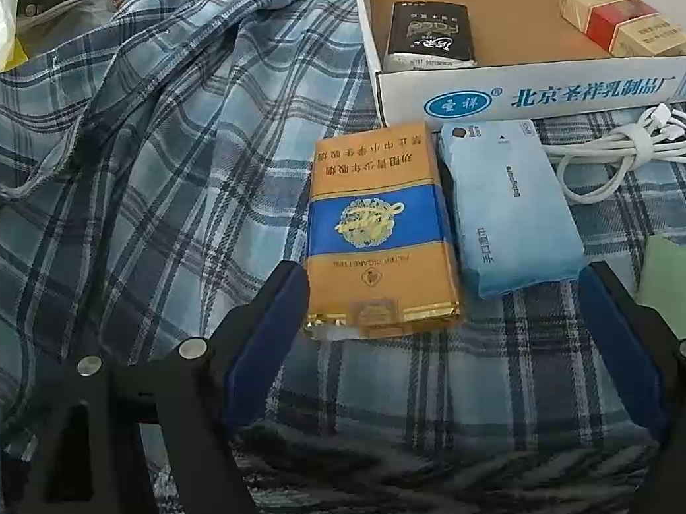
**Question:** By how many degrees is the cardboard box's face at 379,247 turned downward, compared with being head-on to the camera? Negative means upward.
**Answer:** -24

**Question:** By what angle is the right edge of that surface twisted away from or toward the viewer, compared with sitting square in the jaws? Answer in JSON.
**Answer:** {"direction": "toward", "degrees": 4}

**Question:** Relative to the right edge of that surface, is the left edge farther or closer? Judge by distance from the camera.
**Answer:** farther

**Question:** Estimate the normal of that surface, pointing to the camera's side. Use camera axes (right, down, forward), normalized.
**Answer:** (-0.27, -0.38, -0.88)

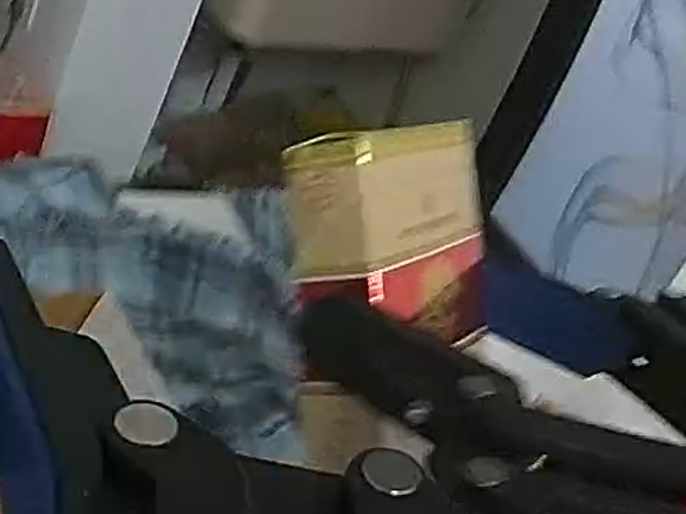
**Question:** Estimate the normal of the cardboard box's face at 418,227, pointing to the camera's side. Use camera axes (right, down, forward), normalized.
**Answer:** (0.78, -0.04, -0.62)

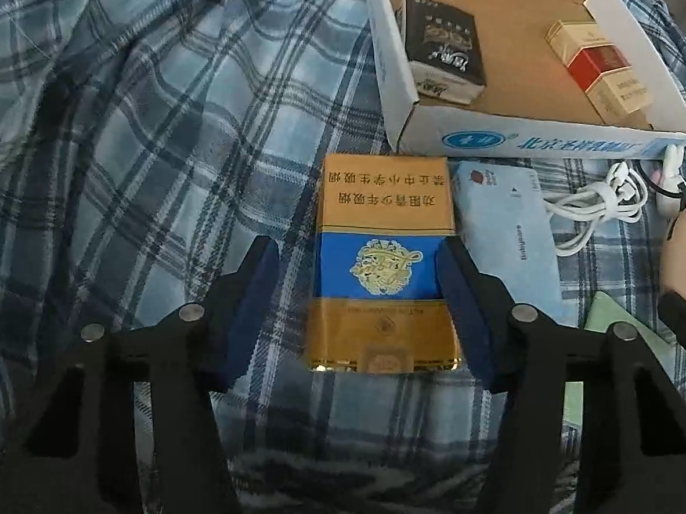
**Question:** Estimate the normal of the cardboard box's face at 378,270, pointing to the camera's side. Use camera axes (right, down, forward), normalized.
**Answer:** (0.02, -0.18, -0.98)

